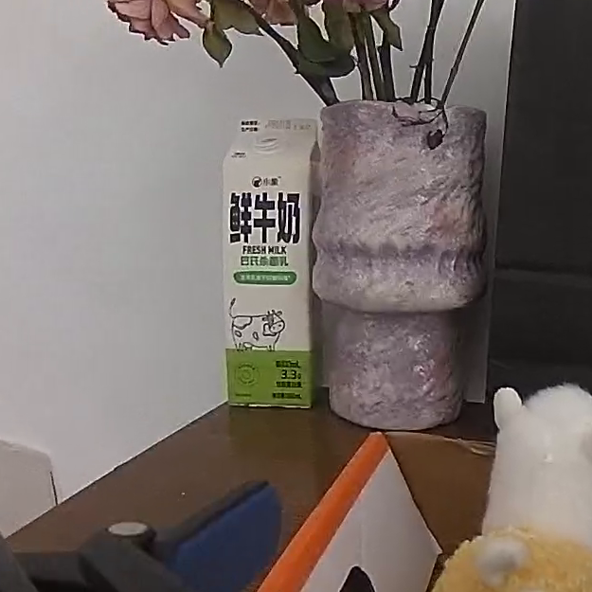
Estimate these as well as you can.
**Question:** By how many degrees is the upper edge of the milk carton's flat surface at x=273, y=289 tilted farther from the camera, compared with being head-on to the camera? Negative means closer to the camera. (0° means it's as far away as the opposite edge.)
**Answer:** -8

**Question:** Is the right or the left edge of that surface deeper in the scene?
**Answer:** the left edge

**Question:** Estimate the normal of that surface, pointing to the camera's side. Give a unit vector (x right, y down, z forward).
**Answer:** (-0.22, 0.14, -0.97)

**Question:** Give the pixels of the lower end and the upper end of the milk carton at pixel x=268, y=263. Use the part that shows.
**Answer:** x=272, y=407 and x=270, y=118

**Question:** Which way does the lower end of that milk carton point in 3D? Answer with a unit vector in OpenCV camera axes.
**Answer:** (0.01, 0.99, 0.14)

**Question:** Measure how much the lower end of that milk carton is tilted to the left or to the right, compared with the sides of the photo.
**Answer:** 0 degrees

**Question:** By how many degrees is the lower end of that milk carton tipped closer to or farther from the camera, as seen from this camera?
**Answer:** 6 degrees farther from the camera

